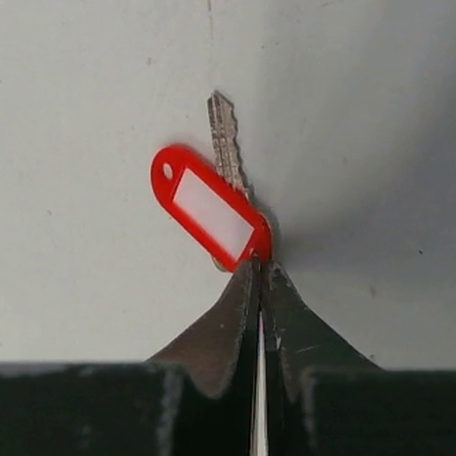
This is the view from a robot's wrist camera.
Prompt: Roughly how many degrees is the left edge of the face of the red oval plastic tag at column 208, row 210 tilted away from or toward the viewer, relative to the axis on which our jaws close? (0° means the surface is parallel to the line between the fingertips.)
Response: away by 32 degrees

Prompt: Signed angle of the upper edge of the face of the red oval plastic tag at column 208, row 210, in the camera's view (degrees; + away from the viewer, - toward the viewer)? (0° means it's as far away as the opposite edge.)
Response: -16

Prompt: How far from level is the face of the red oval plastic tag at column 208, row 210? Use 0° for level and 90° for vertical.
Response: 3 degrees

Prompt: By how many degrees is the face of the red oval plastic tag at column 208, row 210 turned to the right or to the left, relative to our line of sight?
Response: left by 40 degrees

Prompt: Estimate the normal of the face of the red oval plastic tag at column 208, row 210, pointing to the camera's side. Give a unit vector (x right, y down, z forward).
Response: [-0.60, 0.24, -0.77]

